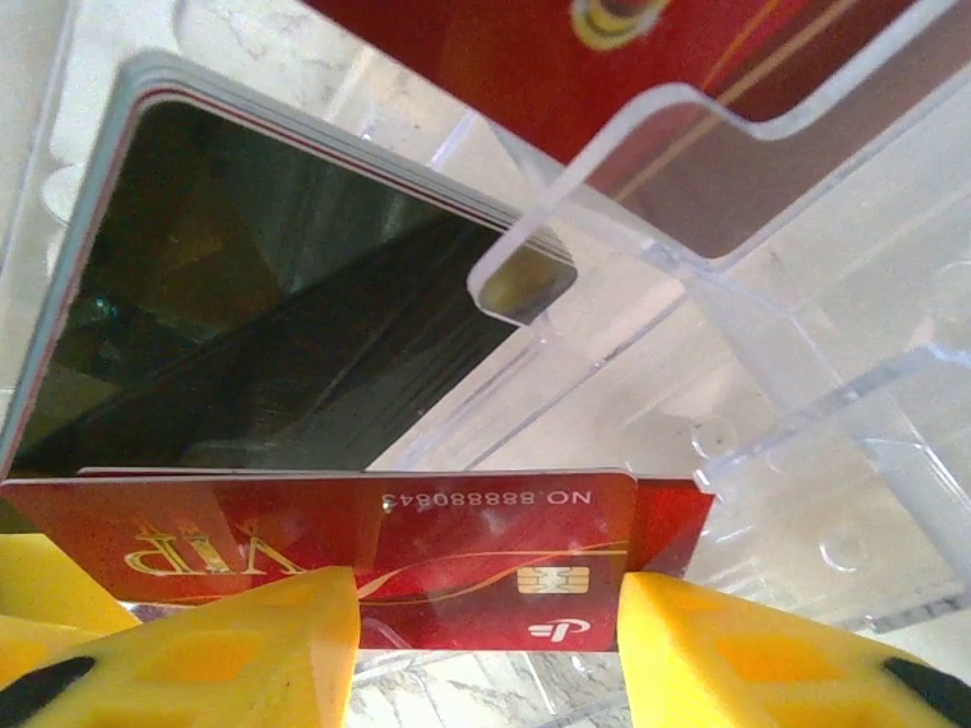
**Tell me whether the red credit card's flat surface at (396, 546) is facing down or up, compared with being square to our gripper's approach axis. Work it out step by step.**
Normal (right, down, forward): (-0.01, 0.62, -0.78)
Fingers: (0.01, -0.41, 0.91)
Result: down

